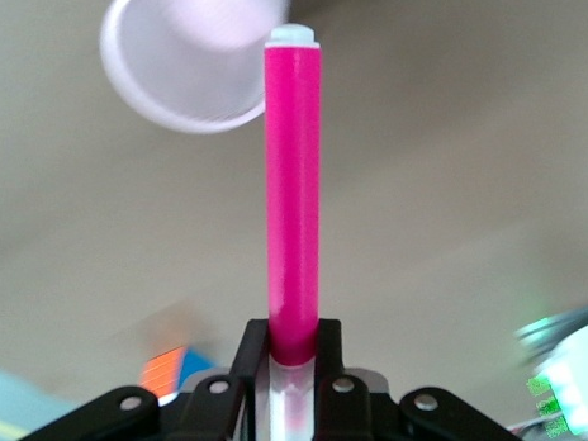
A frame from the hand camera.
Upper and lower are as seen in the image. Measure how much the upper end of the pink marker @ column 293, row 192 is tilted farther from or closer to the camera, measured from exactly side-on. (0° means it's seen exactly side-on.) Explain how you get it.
Ends: upper column 293, row 24; lower column 293, row 365
Axis, lower to upper (right, down, forward): [0.00, -0.91, -0.42]
Result: Closer to the camera by 24°
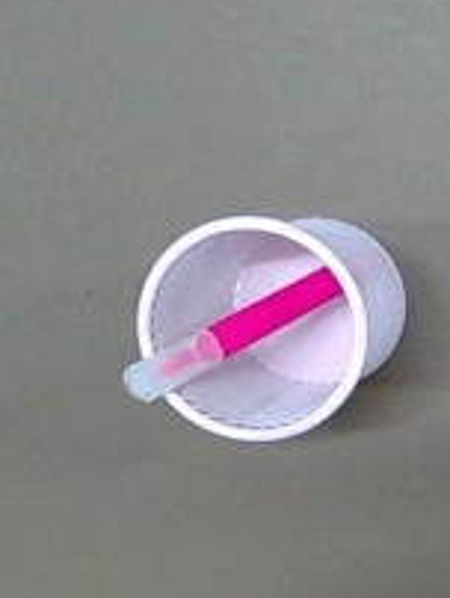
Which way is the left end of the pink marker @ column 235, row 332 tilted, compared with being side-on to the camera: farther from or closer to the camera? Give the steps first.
Ends: left column 128, row 390; right column 337, row 278
Axis, right to left (right, down, forward): [-0.81, 0.44, -0.40]
Result: Closer to the camera
